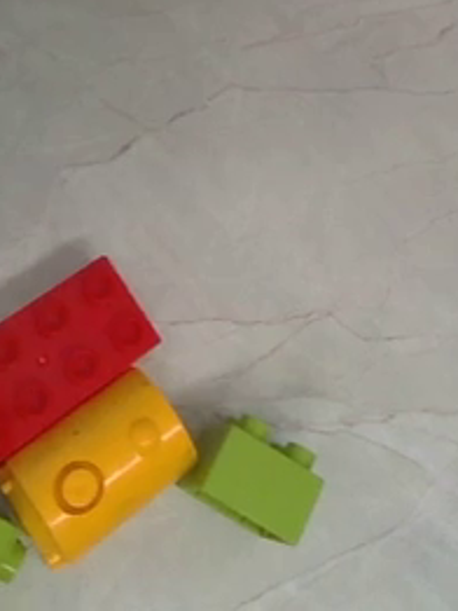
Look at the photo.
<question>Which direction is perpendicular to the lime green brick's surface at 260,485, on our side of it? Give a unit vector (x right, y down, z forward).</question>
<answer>x=0.26, y=-0.12, z=-0.96</answer>
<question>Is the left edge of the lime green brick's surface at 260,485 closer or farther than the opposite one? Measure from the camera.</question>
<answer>Closer.</answer>
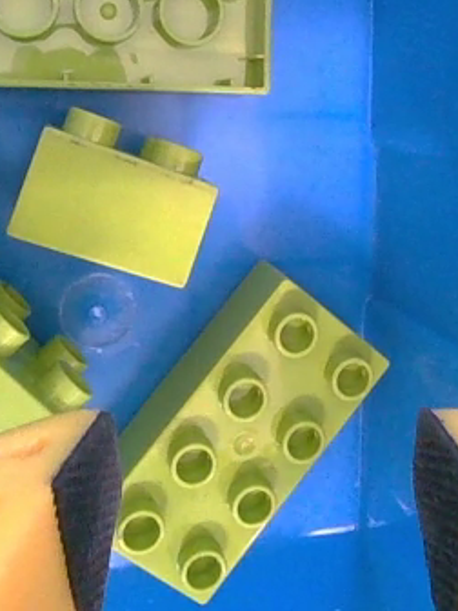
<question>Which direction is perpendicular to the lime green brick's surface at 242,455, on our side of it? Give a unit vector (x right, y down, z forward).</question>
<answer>x=0.23, y=0.28, z=-0.93</answer>
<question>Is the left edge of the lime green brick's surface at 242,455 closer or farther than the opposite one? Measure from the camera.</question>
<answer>Closer.</answer>
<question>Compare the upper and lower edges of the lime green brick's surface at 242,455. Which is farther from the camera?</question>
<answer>Lower.</answer>
